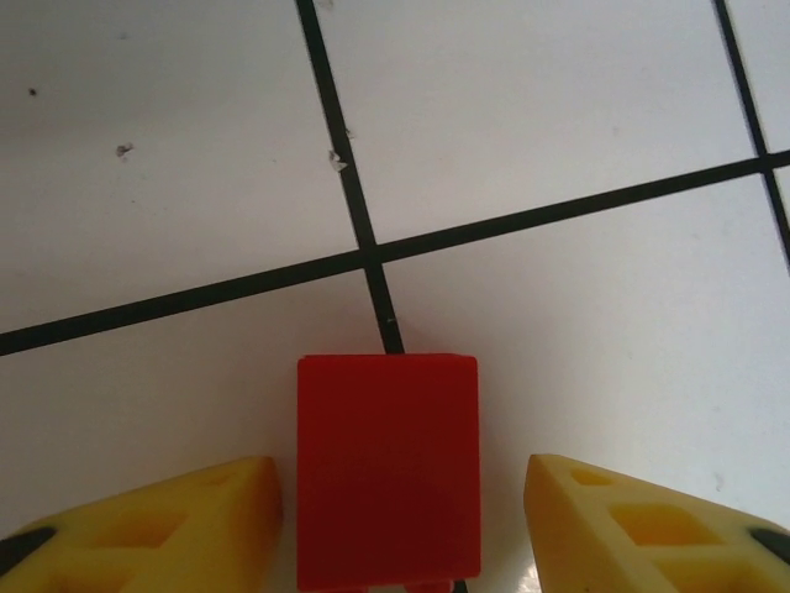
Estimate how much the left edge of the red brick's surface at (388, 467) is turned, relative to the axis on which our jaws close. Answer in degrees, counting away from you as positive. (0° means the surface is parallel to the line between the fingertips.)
-6
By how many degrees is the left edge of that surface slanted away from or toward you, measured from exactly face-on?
Toward me by 5°.
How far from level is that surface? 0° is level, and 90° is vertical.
4°.
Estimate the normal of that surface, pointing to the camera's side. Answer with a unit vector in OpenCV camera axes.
[0.10, -0.07, -0.99]
